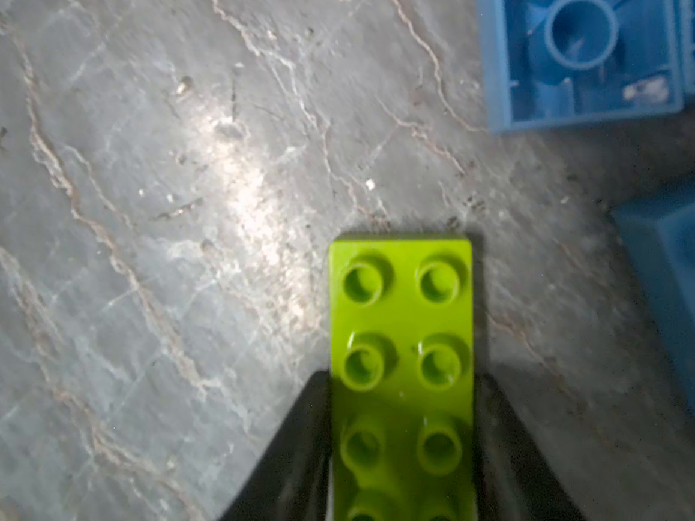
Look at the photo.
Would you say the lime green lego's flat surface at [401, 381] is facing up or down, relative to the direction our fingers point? Up
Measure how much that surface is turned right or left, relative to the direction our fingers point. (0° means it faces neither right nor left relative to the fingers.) Left by 2°
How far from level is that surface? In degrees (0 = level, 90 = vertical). 5°
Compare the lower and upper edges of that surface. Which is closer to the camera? Upper
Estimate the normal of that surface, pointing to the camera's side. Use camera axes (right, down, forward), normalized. [-0.16, 0.14, -0.98]
